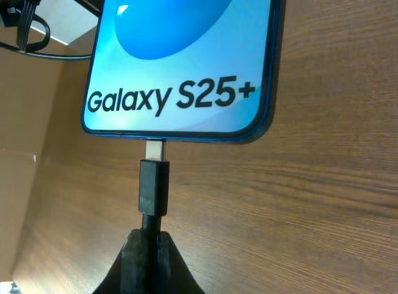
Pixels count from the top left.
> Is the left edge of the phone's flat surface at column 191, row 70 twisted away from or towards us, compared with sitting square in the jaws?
away
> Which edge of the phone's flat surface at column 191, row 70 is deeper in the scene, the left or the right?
left
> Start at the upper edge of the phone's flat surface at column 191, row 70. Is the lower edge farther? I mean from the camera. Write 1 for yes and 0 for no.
0
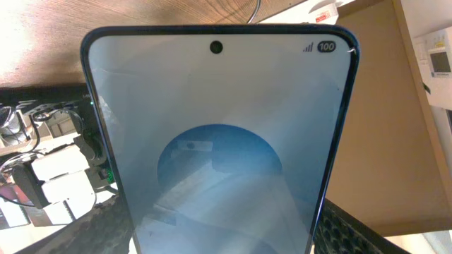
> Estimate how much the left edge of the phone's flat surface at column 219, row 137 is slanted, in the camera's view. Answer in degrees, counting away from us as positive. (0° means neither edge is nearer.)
4
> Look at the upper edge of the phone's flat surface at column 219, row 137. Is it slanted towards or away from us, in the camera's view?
towards
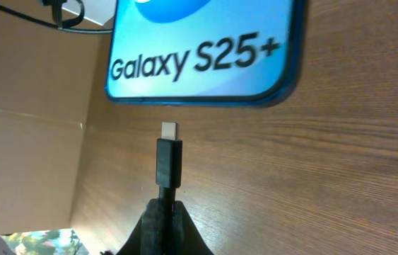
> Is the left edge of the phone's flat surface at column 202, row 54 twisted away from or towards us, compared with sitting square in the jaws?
away
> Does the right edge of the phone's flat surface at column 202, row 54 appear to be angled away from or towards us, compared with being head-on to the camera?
towards
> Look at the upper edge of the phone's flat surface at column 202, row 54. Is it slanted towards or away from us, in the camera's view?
away
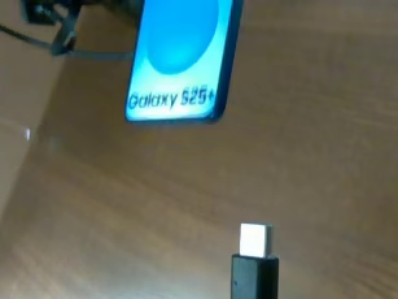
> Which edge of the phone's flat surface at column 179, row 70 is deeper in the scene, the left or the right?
left
